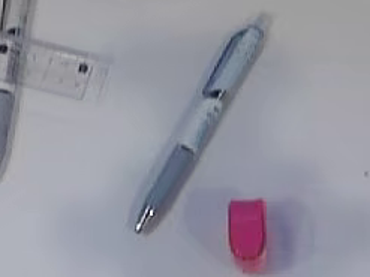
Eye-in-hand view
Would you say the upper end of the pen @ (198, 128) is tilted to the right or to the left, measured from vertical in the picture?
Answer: Right.
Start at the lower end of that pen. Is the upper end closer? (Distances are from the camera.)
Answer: No.
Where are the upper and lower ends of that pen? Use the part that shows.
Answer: (258, 18) and (140, 234)
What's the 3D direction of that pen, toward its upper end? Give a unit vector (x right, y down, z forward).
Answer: (0.47, -0.85, 0.24)
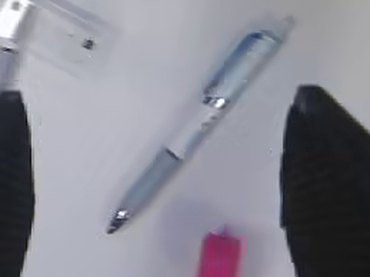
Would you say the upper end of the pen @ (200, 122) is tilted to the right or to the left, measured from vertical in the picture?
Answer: Right.
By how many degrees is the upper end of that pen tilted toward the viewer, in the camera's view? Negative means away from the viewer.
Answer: 5
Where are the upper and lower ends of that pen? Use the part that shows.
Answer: (283, 15) and (112, 236)
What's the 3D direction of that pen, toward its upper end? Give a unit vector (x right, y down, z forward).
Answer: (0.62, -0.77, -0.12)
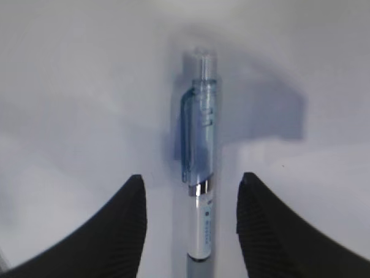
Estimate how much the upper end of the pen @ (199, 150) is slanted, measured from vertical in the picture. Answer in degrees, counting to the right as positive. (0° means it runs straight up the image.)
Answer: 1
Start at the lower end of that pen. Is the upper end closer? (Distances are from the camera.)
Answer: Yes.
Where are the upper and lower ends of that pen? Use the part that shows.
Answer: (201, 48) and (197, 261)
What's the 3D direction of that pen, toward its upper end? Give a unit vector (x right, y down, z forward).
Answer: (0.01, -0.97, -0.25)
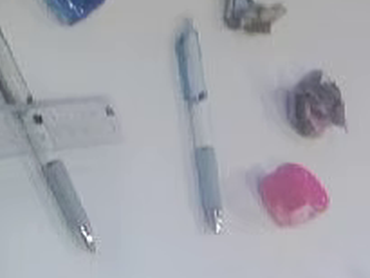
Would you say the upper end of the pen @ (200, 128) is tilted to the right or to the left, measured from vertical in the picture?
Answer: Left.
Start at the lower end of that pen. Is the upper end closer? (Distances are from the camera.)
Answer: No.
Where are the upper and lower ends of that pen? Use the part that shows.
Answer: (184, 21) and (217, 233)
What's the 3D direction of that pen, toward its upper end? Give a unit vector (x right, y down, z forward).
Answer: (-0.14, -0.95, 0.29)
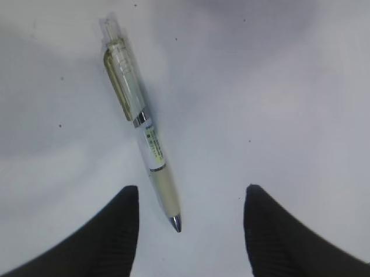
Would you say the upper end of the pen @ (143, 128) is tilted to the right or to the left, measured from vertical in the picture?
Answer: Left.
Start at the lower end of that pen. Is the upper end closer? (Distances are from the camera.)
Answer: Yes.
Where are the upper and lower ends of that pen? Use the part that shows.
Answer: (103, 20) and (180, 231)
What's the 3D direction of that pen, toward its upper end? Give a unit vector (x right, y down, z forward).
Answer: (-0.28, -0.89, -0.35)
